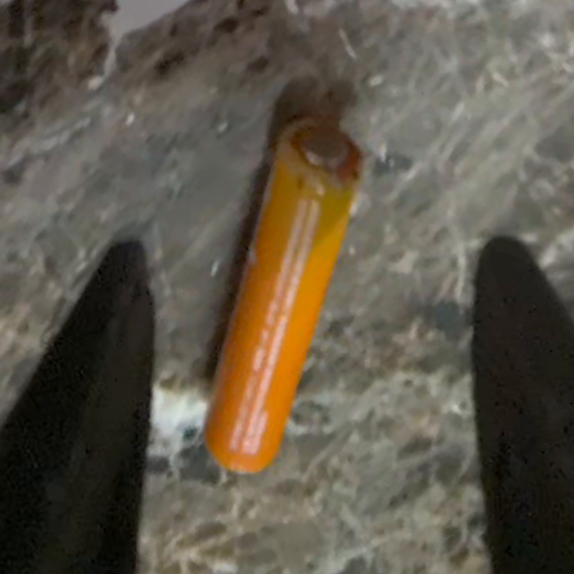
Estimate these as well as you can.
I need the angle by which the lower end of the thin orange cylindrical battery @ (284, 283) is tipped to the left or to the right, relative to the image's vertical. 16 deg left
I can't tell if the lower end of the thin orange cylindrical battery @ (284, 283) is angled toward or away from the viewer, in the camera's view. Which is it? Away
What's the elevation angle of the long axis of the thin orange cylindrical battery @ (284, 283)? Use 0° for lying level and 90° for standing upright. 1 deg
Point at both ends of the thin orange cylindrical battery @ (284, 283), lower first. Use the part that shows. (231, 469) and (330, 122)
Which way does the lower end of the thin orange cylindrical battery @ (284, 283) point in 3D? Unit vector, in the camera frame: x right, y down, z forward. x=-0.24, y=0.71, z=0.67
